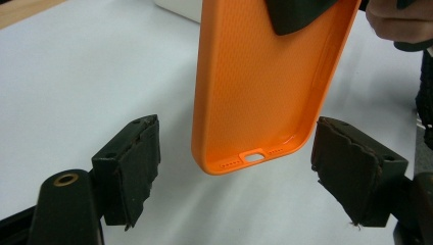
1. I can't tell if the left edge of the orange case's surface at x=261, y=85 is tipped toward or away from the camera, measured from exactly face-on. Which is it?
Toward the camera
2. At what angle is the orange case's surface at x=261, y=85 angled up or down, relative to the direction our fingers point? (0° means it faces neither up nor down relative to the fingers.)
Down by 15°
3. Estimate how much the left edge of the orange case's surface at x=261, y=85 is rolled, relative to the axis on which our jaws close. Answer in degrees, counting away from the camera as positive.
-27
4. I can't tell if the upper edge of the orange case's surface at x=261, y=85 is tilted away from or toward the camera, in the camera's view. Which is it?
Toward the camera
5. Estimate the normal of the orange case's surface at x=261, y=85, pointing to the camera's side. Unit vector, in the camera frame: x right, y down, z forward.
x=0.46, y=0.47, z=-0.75
